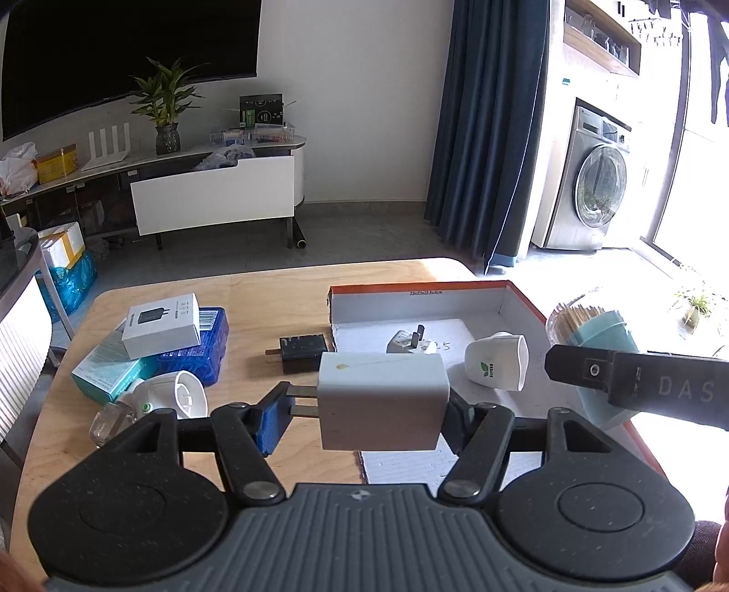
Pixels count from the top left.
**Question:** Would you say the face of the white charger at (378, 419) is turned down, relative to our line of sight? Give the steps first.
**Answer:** Normal (right, down, forward): x=-0.03, y=0.35, z=-0.93
Result: yes

